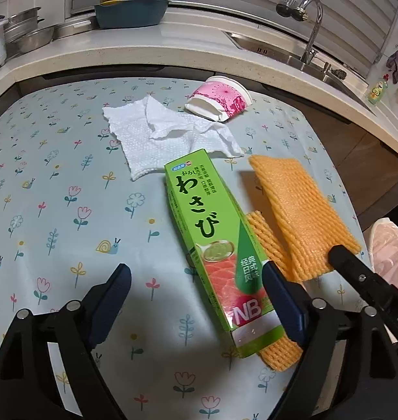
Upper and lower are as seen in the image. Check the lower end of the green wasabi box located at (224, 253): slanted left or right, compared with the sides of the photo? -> right
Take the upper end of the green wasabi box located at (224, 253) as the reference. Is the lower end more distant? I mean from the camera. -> no
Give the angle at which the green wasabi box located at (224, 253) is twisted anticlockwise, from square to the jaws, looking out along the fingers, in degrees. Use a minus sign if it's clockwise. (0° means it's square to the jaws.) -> 24
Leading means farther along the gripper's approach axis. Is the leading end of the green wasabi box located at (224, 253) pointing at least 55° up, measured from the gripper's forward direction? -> no
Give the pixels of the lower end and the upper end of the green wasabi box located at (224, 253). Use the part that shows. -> (261, 350) and (185, 155)
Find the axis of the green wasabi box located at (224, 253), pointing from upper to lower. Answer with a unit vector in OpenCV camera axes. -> [0.32, 0.83, -0.46]
